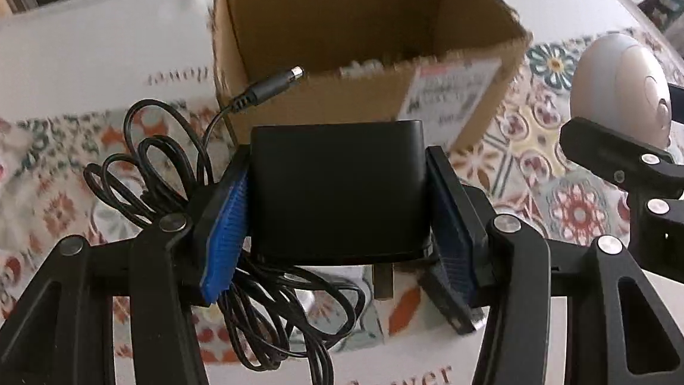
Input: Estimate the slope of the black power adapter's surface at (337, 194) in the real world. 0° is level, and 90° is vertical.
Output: 26°
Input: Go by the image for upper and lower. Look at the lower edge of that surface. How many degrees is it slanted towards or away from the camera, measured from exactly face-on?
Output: 3° away
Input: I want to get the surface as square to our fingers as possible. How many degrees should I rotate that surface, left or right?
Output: turn it 3° right
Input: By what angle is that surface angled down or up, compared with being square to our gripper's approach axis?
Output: 33° up
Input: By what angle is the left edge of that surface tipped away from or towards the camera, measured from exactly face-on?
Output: 2° away
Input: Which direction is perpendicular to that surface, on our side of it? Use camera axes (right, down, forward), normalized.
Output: (-0.02, 0.04, -1.00)
